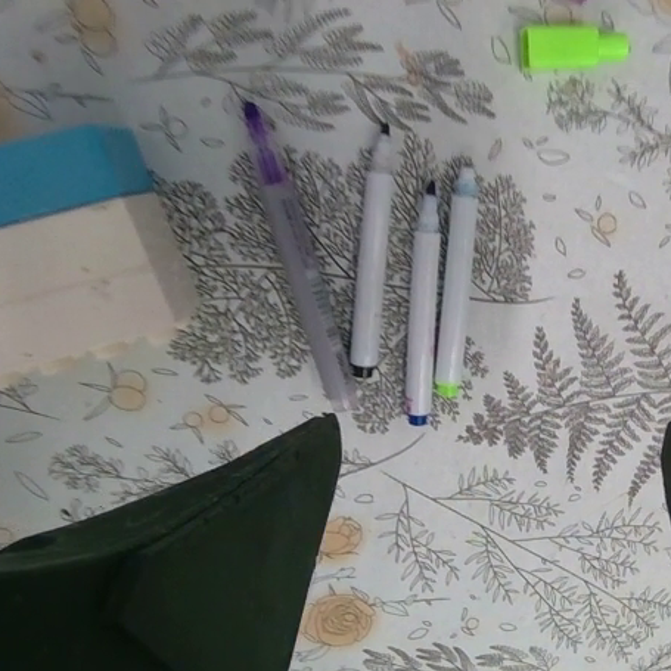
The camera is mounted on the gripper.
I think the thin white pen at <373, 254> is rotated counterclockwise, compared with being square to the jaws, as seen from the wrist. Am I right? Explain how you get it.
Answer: Ends: upper <385, 124>; lower <361, 378>
Axis, lower to upper (right, down, forward): [0.08, -0.97, -0.25]
Fingers: [0.17, -0.74, 0.65]
Result: Nope.
